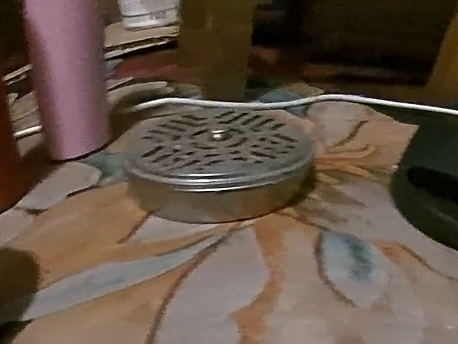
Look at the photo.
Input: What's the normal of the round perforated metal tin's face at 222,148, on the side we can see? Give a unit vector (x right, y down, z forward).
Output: (0.02, -0.87, -0.49)
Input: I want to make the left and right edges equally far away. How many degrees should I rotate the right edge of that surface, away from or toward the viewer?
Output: turn it toward the viewer by 2 degrees
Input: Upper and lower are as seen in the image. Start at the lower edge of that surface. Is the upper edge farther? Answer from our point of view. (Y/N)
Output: Y
